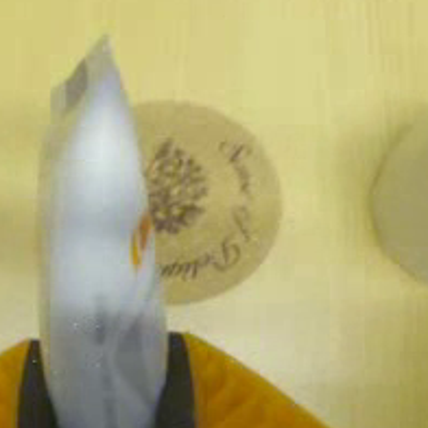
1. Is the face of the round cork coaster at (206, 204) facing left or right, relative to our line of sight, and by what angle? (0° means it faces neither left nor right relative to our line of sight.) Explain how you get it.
Normal (right, down, forward): (0.18, -0.24, -0.95)
Result: right by 10 deg
